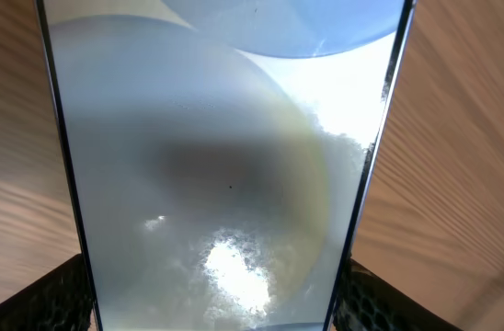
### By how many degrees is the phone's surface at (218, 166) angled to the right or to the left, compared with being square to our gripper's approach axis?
1° left

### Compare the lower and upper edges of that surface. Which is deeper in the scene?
Lower

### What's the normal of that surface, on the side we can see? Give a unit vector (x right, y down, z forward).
x=0.08, y=0.38, z=-0.92

